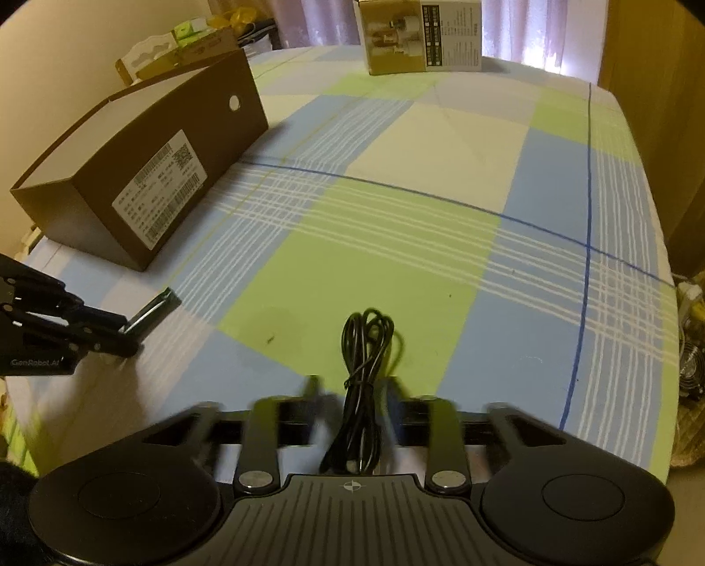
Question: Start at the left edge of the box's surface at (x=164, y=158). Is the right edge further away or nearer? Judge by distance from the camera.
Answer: Further away

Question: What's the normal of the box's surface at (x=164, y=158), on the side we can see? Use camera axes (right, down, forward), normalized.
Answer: [0.93, 0.20, -0.31]

